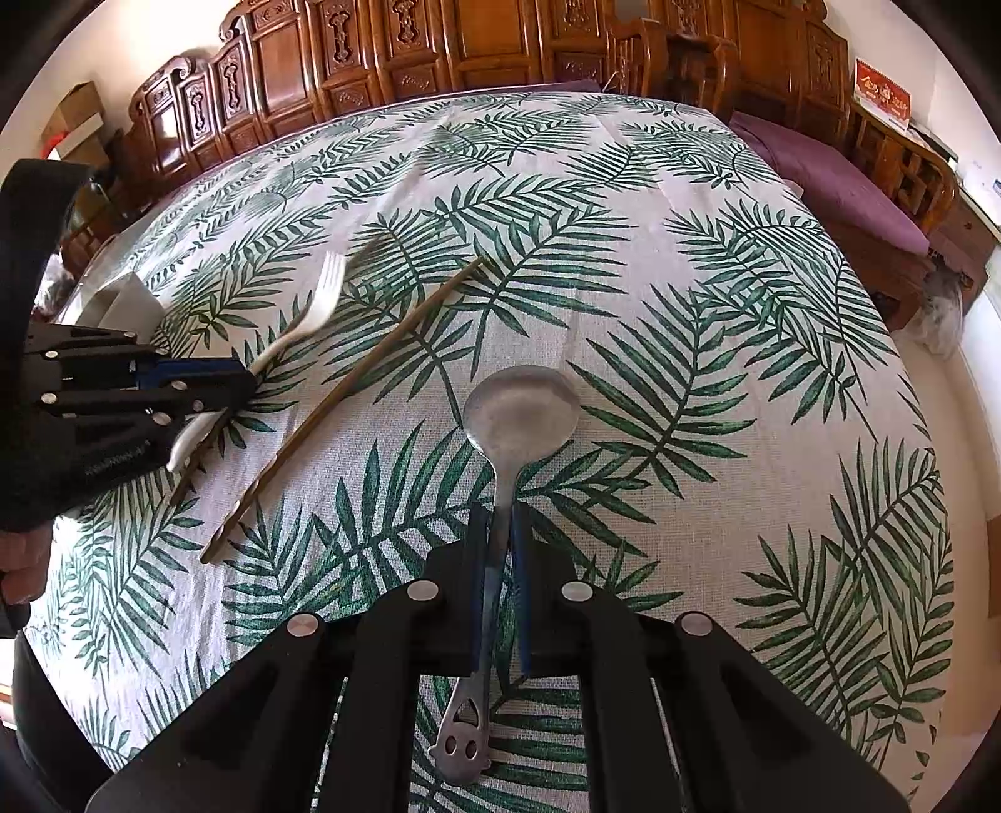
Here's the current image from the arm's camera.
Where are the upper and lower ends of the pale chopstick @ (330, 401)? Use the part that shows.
(482, 258) and (201, 562)

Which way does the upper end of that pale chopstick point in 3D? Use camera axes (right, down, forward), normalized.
[0.61, -0.72, 0.35]

